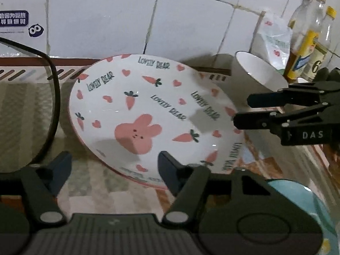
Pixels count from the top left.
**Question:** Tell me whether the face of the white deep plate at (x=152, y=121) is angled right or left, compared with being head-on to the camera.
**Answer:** Right

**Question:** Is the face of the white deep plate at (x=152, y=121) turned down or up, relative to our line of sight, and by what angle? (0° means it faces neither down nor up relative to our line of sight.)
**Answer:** 42° up

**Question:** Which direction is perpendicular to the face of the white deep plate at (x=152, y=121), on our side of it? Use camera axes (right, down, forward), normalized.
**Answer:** [0.32, -0.62, -0.71]

